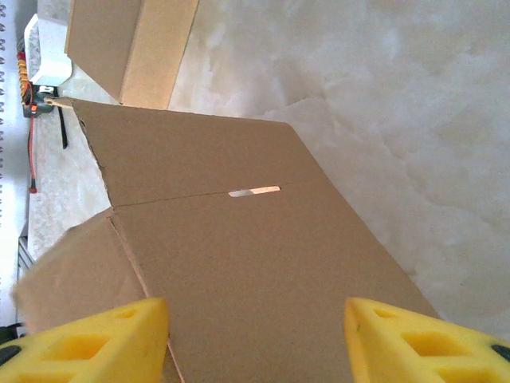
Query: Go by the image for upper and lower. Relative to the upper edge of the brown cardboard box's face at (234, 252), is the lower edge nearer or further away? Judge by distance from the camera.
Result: nearer
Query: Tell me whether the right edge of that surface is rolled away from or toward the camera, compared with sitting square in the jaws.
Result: away
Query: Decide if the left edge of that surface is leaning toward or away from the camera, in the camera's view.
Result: toward
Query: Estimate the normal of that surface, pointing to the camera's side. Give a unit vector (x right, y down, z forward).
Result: [0.50, -0.63, -0.60]
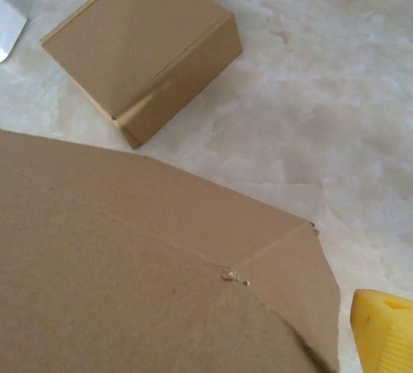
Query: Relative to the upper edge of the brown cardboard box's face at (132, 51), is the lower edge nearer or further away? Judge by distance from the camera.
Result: nearer
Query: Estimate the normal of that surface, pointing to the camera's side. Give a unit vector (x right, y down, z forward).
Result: [-0.28, -0.34, -0.90]
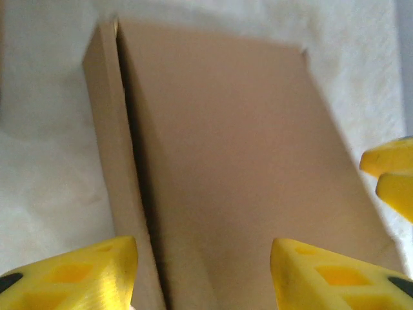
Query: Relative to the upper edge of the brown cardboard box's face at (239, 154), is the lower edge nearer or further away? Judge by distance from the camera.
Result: nearer
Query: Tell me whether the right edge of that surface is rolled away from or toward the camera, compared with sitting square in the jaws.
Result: away
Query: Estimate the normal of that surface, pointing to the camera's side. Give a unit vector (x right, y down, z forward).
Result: [0.53, -0.28, -0.80]
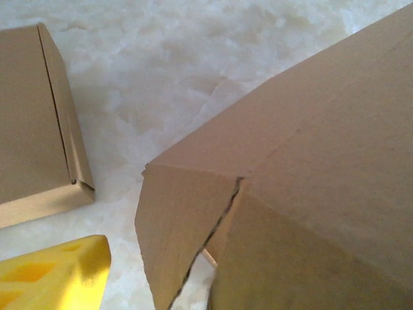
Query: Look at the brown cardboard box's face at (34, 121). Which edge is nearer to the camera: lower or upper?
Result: lower
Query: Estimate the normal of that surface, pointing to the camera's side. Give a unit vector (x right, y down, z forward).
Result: [0.16, -0.31, -0.94]
